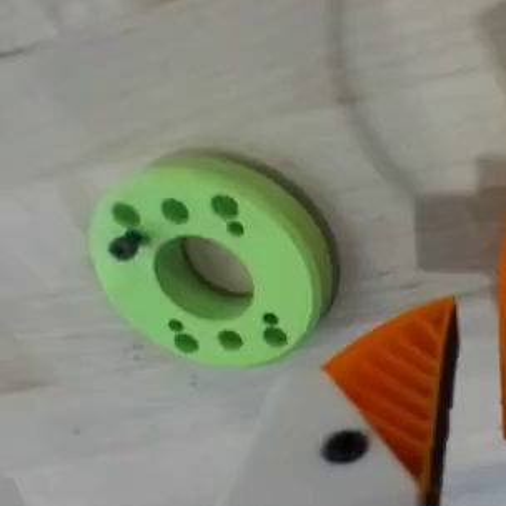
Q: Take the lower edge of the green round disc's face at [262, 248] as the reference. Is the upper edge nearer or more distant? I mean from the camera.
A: Nearer
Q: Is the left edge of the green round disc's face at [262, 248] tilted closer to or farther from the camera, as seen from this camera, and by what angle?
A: 26° farther from the camera
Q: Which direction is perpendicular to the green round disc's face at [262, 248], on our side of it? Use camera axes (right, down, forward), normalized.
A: x=-0.41, y=0.44, z=-0.80
